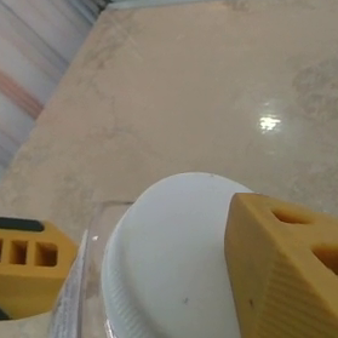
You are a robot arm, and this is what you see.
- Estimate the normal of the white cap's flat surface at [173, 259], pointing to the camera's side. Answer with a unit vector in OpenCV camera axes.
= (-0.09, -0.52, -0.85)
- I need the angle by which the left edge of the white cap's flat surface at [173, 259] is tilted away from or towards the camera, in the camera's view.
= Away from the camera by 5°.
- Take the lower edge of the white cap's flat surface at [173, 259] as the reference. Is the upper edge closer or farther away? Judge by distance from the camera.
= Farther away.
